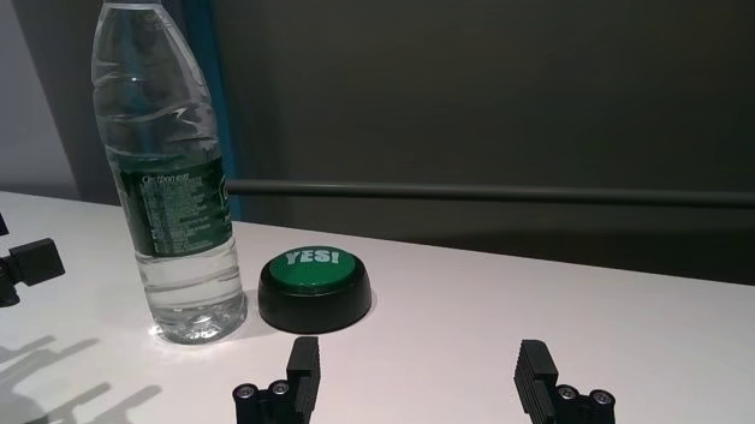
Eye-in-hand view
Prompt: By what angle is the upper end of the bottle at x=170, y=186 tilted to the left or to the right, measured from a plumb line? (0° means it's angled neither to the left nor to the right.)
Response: 1 degree right

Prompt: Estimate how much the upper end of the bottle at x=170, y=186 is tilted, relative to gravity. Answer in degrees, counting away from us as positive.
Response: -4

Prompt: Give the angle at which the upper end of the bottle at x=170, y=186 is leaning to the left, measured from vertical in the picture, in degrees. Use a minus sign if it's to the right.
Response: 13

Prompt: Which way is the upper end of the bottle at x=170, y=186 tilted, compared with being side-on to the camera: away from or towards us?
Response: towards

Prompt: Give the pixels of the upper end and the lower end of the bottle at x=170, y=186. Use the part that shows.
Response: x=128, y=0 and x=205, y=341

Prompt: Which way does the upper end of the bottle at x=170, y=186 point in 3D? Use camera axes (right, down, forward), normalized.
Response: [0.03, -0.91, -0.41]

